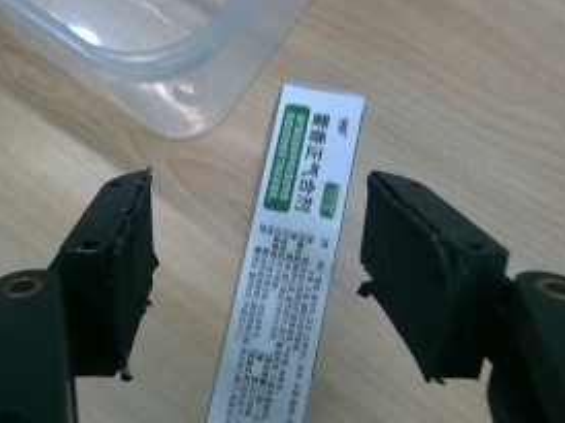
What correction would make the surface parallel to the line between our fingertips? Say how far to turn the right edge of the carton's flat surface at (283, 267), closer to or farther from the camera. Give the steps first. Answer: Normal (right, down, forward): [0.07, -0.11, -0.99]
Line between the fingertips: [0.99, 0.00, 0.14]
Result: turn it farther from the camera by 4°
